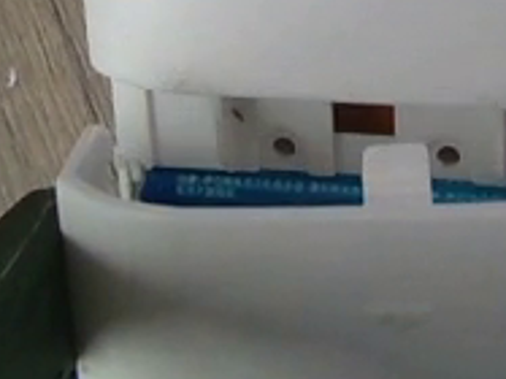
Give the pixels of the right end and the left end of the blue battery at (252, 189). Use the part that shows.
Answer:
(361, 191) and (139, 186)
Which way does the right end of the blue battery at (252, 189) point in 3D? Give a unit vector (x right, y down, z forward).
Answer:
[0.97, 0.04, -0.24]
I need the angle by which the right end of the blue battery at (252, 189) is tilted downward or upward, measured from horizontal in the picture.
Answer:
Down by 1°.
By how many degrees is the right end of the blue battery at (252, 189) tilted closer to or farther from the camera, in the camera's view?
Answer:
Closer by 14°.
